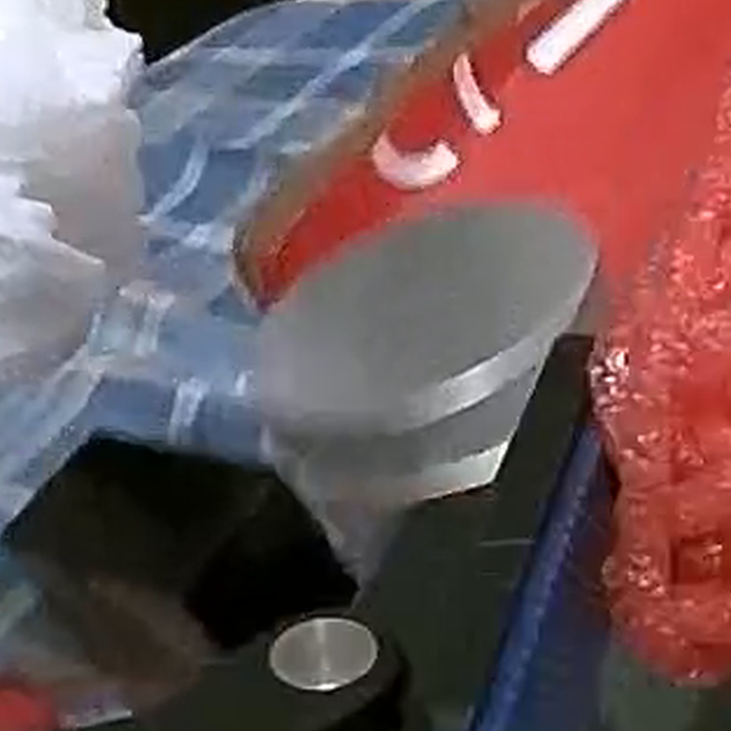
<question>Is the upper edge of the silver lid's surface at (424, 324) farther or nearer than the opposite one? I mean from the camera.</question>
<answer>farther</answer>
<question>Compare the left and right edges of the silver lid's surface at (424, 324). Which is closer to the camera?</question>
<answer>the right edge</answer>
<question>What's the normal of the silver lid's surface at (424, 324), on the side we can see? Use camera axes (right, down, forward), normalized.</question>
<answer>(-0.40, -0.78, -0.48)</answer>
